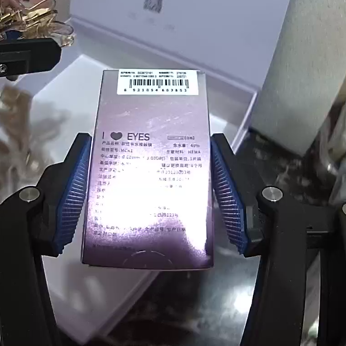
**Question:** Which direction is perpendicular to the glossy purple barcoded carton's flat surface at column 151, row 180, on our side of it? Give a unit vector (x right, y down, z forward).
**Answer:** (0.06, -0.23, -0.97)

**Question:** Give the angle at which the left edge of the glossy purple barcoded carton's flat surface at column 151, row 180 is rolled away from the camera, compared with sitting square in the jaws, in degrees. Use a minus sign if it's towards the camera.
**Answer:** 1

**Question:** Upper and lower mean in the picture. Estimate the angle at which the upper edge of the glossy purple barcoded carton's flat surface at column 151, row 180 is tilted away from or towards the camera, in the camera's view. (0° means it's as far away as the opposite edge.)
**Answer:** 12 degrees away from the camera.

